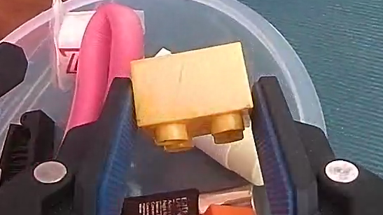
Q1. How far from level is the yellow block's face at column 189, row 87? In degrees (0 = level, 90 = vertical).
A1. 26 degrees

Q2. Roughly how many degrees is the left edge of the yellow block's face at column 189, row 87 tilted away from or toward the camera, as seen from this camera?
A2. 5 degrees away from the camera

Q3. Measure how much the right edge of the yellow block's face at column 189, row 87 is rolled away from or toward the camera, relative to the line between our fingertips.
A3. 5 degrees toward the camera

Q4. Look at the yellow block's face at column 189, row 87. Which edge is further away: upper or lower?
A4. the upper edge

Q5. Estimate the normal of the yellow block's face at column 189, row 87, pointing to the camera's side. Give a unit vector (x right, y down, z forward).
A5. x=-0.07, y=-0.17, z=-0.98

